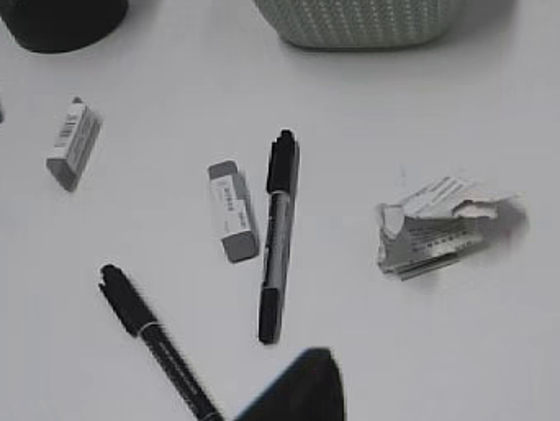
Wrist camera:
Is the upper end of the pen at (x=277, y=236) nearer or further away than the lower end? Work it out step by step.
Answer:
Ends: upper (x=286, y=130); lower (x=268, y=343)
Axis, lower to upper (right, down, forward): [0.07, -0.77, 0.63]
Result: further away
